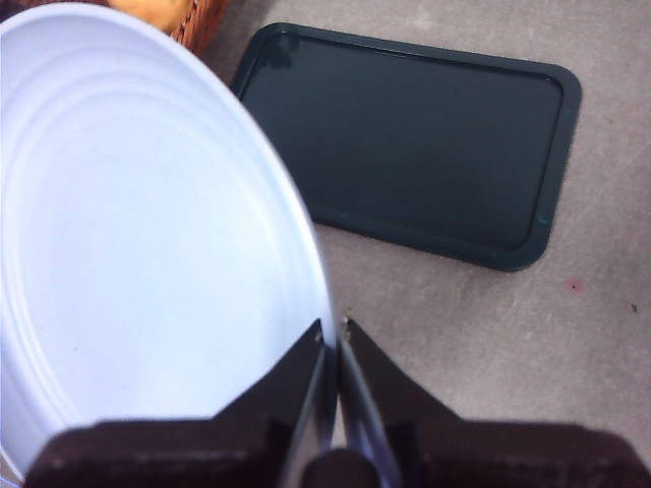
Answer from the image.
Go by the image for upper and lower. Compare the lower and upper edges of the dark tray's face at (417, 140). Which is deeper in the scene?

Upper

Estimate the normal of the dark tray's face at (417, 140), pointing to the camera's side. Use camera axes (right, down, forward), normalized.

x=-0.18, y=-0.30, z=-0.94

